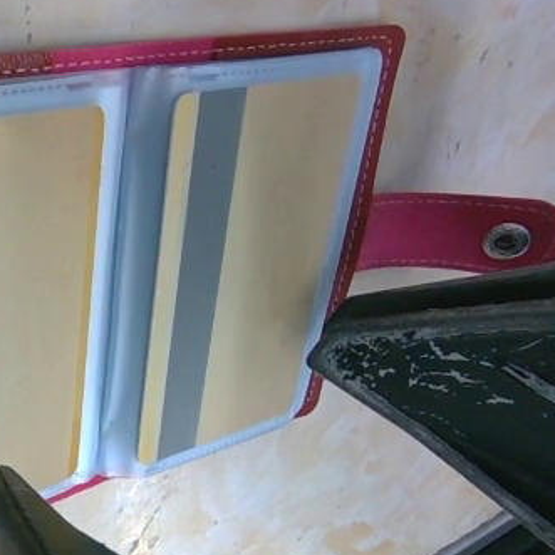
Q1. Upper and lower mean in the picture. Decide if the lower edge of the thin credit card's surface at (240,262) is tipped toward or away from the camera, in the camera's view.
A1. Away

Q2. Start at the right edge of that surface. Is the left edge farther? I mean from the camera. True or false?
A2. False

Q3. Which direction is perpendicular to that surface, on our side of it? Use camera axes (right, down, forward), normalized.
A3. [0.78, 0.28, -0.57]

